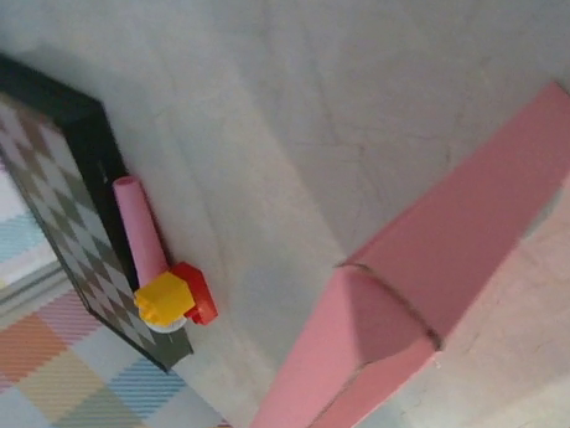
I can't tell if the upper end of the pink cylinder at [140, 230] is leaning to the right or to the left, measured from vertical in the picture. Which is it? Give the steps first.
Ends: upper [124, 177]; lower [156, 282]
Result: To the left.

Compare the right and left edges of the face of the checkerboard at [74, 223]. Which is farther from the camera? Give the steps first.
Normal (right, down, forward): (-0.68, 0.48, -0.55)
Result: The left edge.

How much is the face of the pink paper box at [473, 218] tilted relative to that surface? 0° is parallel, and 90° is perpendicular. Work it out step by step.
Normal (right, down, forward): (0.22, -0.55, -0.80)
Other normal: (-0.68, 0.48, -0.55)
Result: 89°.

